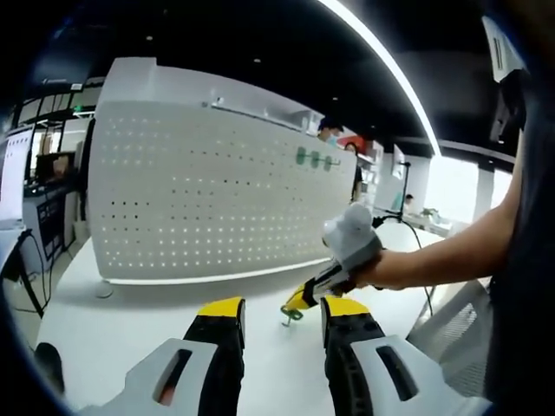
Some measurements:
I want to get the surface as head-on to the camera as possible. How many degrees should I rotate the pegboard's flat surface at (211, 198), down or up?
turn it up by 11°
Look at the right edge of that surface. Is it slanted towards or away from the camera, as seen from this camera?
away
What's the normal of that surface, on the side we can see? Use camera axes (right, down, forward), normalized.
[0.53, 0.23, -0.82]
